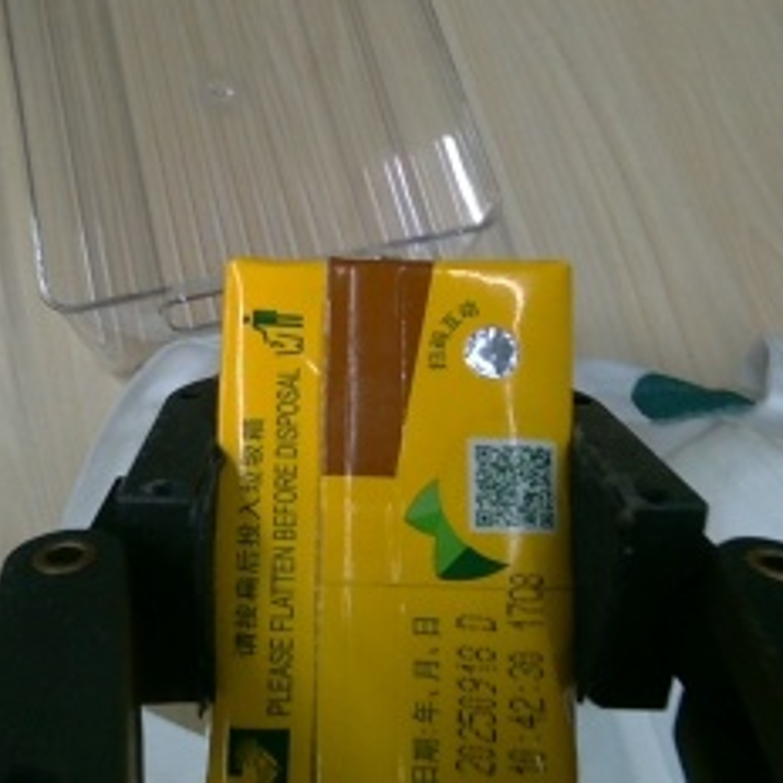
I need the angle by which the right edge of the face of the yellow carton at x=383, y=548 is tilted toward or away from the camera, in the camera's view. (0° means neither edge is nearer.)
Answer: away by 6 deg
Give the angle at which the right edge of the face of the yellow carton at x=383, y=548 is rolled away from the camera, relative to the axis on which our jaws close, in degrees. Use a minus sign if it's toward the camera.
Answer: -1
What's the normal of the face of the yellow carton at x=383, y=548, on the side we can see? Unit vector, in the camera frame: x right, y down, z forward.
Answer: x=0.11, y=-0.04, z=-0.99
